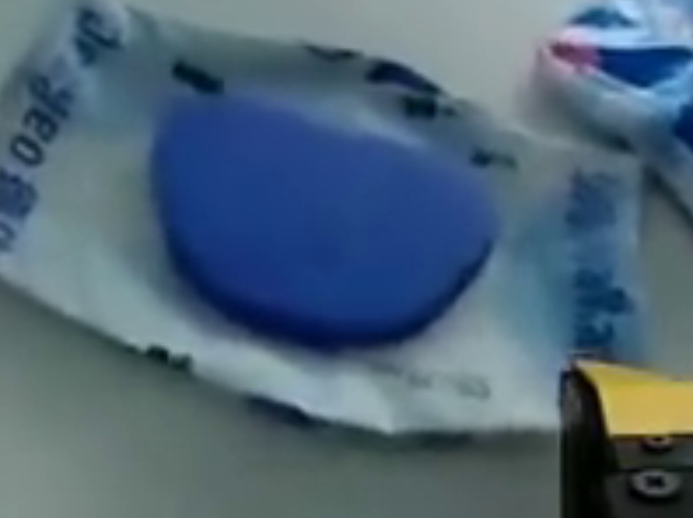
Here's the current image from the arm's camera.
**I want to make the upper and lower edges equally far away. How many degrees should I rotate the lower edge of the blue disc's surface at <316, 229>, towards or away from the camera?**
turn it 28° away from the camera

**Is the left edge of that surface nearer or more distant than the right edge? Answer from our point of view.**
nearer

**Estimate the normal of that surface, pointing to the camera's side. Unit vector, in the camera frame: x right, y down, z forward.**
(0.21, -0.43, -0.88)

